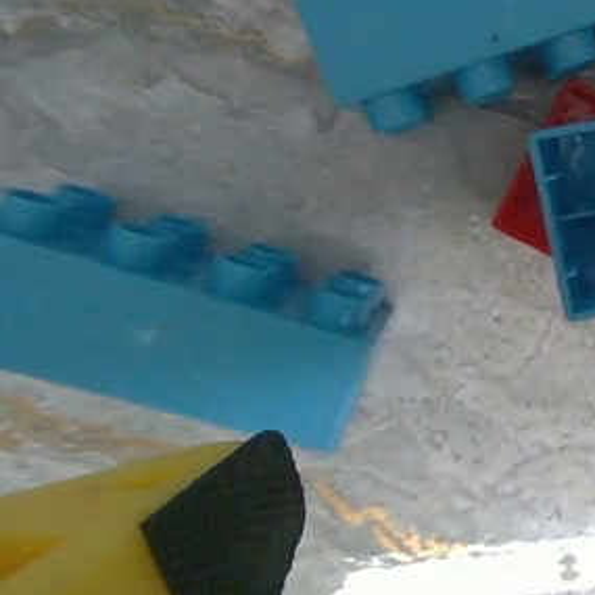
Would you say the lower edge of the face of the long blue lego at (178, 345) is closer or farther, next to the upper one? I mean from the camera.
farther
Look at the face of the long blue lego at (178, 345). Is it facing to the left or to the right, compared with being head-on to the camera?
to the left
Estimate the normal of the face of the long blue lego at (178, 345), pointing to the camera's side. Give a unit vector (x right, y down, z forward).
(-0.23, 0.22, -0.95)
